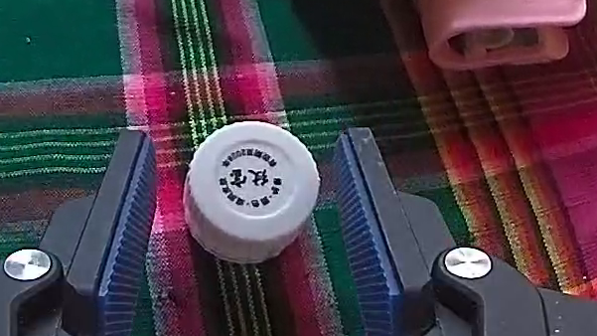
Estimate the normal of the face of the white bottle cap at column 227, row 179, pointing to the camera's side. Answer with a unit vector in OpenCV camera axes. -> [0.21, -0.38, -0.90]
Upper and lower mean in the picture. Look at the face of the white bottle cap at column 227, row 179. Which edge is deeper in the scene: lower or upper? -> upper
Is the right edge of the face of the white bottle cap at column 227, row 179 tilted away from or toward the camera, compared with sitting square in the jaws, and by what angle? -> away by 7 degrees
